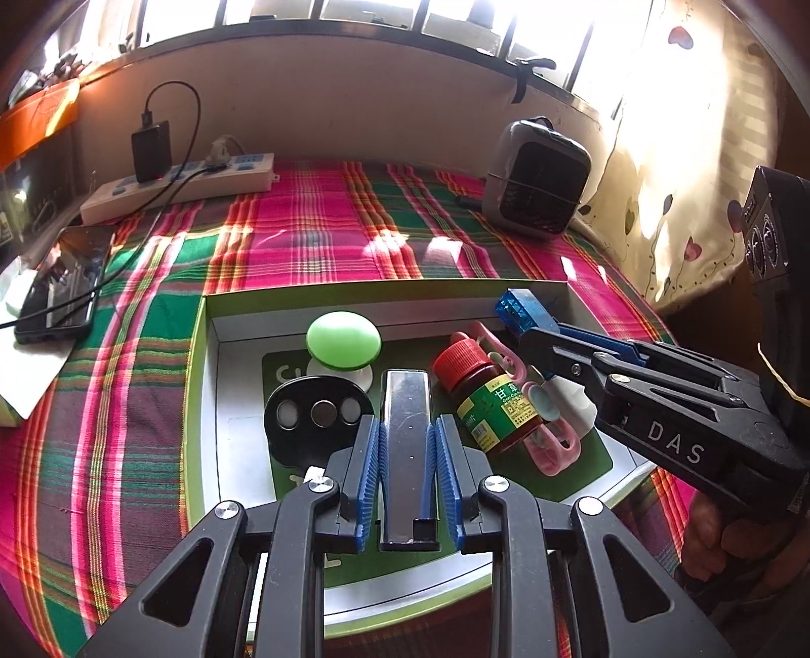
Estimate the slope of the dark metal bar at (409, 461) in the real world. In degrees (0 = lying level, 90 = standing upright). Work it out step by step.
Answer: Ends: upper (409, 369); lower (409, 551)
Axis, lower to upper (right, down, forward): (0.01, -0.62, 0.78)
Up: (0.22, -0.68, -0.70)
Result: 7°
